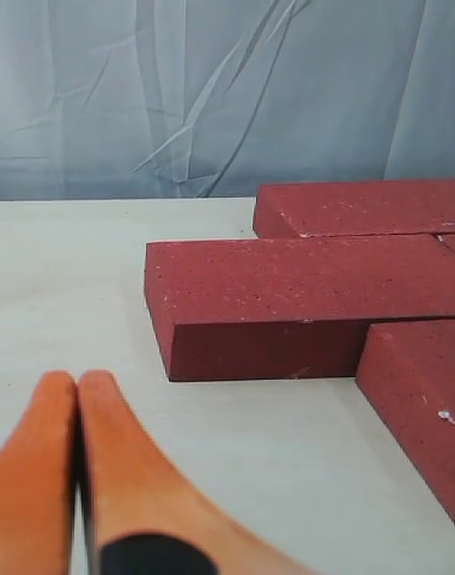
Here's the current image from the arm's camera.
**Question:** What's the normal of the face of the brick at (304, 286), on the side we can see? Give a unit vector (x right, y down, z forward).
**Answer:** [0.11, -0.85, -0.51]

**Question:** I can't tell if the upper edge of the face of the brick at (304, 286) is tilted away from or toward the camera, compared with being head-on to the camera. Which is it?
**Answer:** away

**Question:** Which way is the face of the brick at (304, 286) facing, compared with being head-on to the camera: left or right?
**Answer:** right

